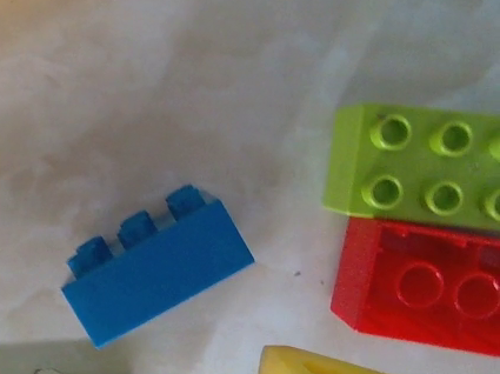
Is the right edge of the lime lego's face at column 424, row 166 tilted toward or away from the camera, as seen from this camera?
away
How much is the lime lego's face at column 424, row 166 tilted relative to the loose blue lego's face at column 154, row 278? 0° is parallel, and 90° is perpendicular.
2°
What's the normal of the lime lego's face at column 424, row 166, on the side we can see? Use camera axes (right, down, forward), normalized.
(0.19, 0.07, -0.98)
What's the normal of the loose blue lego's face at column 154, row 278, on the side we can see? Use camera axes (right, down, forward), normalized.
(0.22, 0.08, -0.97)
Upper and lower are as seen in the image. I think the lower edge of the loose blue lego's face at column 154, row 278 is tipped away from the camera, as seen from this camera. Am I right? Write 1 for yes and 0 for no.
1
